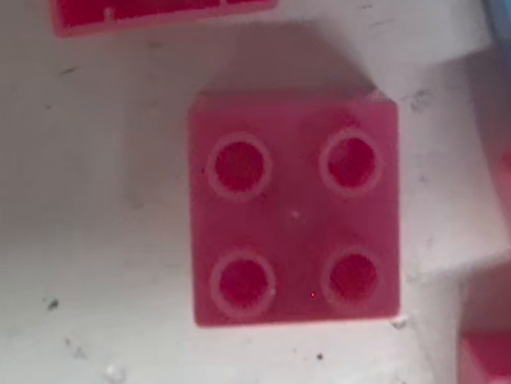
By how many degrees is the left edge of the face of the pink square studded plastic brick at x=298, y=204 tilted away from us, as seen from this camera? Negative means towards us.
-4

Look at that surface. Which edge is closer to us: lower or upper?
upper

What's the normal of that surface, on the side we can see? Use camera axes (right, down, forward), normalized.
x=0.02, y=0.22, z=-0.98

